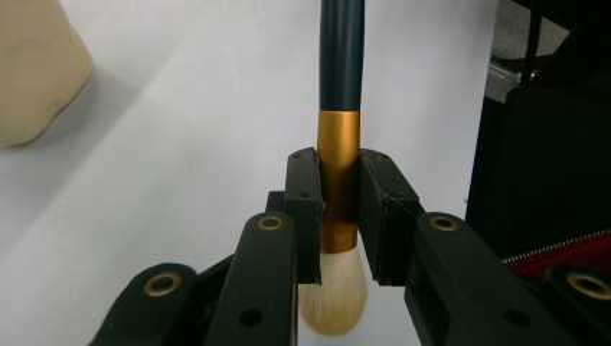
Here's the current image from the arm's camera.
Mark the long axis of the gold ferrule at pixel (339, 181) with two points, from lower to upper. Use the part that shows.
(341, 253) and (338, 111)
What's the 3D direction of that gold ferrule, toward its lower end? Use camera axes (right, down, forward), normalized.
(0.06, 0.95, 0.31)
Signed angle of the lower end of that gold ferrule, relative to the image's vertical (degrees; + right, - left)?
1
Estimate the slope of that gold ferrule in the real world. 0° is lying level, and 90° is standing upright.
38°.
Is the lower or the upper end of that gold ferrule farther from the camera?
Lower.
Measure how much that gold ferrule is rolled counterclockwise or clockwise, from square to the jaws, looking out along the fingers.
Counterclockwise by 3°.
